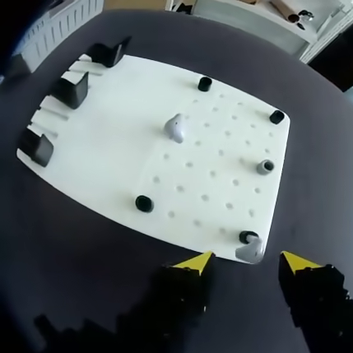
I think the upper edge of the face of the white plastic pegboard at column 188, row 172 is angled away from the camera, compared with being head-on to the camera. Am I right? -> yes
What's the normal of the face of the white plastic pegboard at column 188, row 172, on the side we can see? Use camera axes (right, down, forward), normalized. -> [0.01, -0.28, -0.96]
